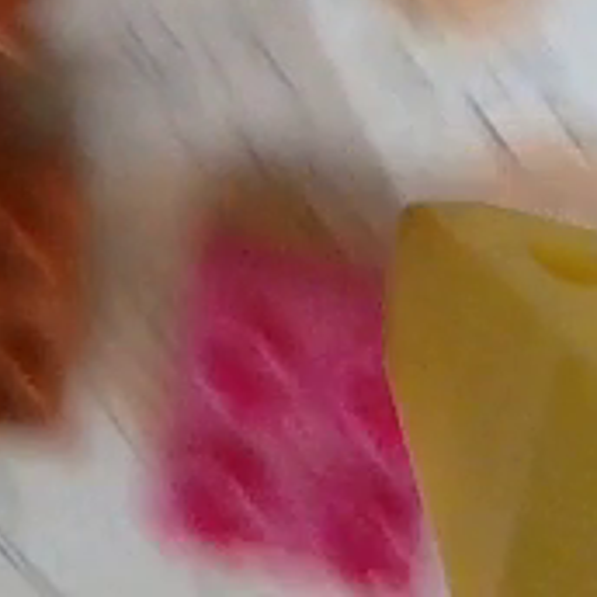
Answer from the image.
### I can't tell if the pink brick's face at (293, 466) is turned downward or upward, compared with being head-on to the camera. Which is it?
down

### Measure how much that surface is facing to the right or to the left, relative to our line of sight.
left by 2 degrees

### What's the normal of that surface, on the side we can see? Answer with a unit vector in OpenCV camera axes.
[-0.02, 0.33, -0.94]

